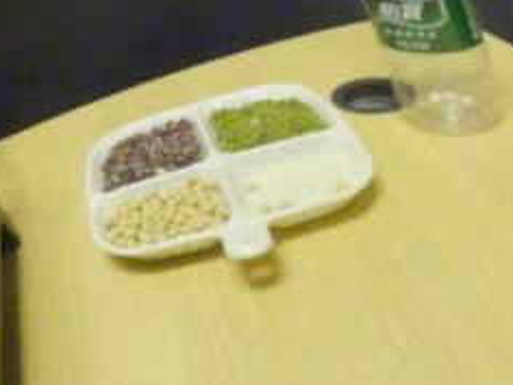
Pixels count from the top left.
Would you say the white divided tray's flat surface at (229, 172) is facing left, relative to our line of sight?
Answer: Yes.
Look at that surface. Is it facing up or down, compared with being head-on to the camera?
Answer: Up.
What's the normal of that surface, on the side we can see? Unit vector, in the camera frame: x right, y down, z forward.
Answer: x=-0.26, y=-0.77, z=-0.58
